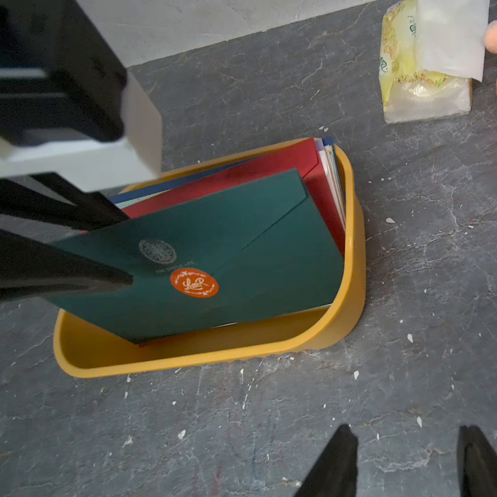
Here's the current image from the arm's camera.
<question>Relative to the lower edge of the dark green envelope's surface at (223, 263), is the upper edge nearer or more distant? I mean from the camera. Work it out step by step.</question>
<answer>Normal (right, down, forward): x=-0.23, y=0.66, z=-0.71
Result: Nearer</answer>
